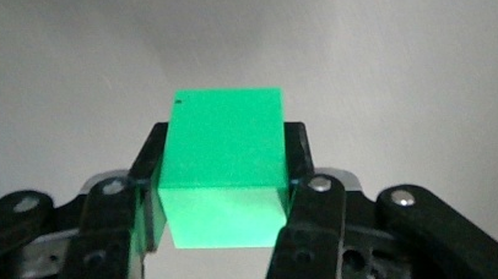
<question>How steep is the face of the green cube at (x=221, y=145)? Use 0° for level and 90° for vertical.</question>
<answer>89°</answer>
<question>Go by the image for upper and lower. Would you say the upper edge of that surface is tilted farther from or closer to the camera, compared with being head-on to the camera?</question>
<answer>farther from the camera</answer>
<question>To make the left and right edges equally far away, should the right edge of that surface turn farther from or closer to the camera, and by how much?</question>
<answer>turn it 4° farther from the camera</answer>
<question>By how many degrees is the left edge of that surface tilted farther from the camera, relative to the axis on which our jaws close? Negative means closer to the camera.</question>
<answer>-1</answer>
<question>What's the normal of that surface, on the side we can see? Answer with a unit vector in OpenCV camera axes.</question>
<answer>(-0.02, -0.56, -0.83)</answer>
